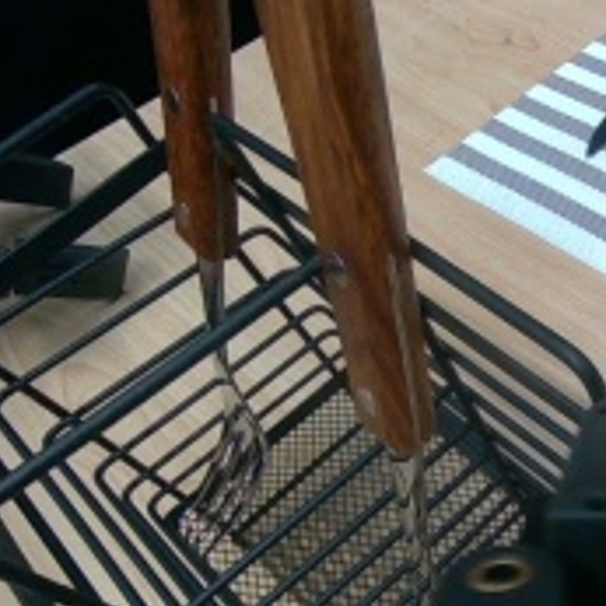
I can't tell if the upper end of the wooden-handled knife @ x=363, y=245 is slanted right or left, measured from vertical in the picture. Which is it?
Left.

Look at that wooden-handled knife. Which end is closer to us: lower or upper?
Upper.

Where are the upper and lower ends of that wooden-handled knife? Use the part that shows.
x=314, y=1 and x=407, y=457

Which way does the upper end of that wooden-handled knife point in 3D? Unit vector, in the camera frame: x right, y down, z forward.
(-0.19, -0.85, -0.50)

